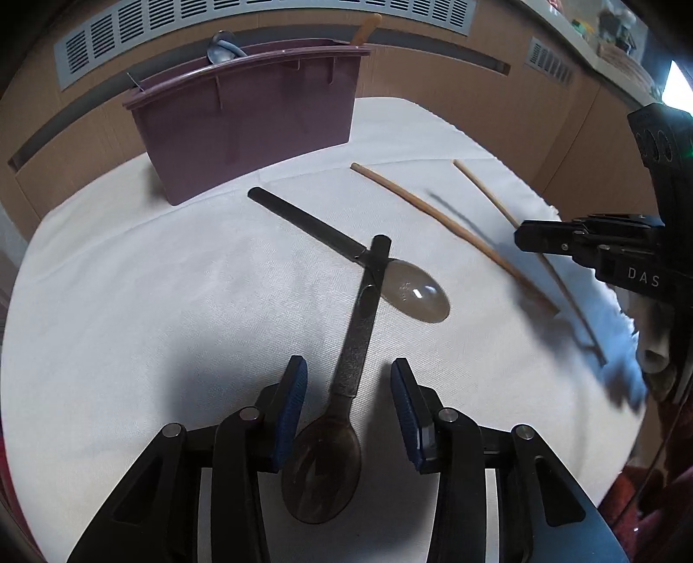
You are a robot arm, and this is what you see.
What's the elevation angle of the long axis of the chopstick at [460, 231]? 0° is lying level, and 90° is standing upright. 0 degrees
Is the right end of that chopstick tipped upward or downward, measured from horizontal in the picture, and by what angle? 36 degrees down
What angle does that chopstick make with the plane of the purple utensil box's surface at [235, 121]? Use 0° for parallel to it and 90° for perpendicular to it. 75 degrees
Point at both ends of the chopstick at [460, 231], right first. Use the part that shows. [558, 312] and [351, 164]
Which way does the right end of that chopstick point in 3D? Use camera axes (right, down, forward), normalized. (0.75, 0.59, -0.30)
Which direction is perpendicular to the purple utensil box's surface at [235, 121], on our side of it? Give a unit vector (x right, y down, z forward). (0.55, 0.76, -0.35)
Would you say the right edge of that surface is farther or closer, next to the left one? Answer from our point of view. farther
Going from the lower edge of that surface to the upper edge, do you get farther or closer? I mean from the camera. closer
